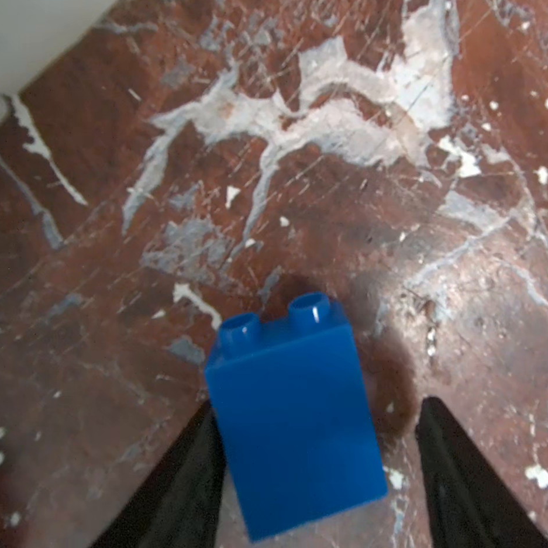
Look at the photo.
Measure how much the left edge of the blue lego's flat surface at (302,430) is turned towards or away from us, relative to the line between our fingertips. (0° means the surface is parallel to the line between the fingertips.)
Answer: 5° towards us.
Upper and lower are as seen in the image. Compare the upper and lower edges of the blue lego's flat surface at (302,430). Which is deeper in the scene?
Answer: The lower edge.
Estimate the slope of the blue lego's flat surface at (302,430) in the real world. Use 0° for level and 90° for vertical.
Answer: 1°.
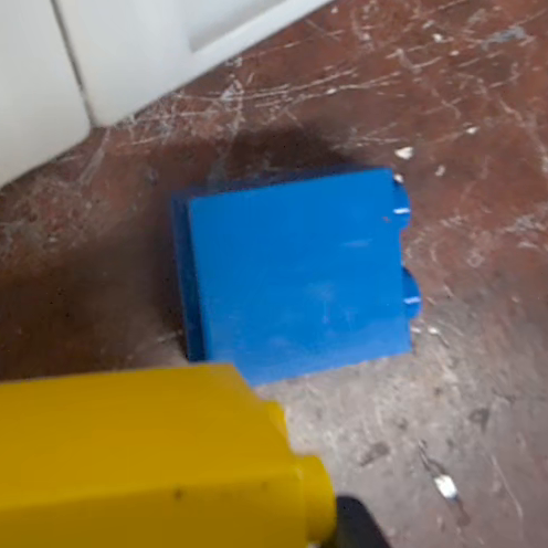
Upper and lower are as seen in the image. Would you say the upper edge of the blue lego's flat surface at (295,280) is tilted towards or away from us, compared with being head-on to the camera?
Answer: Towards us.
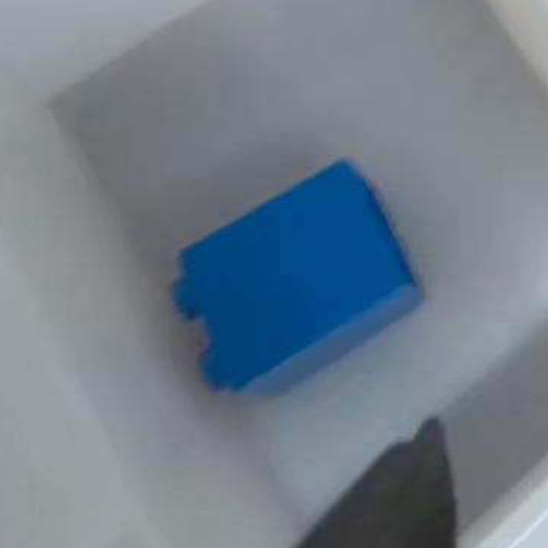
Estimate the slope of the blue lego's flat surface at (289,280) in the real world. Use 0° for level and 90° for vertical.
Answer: 1°.
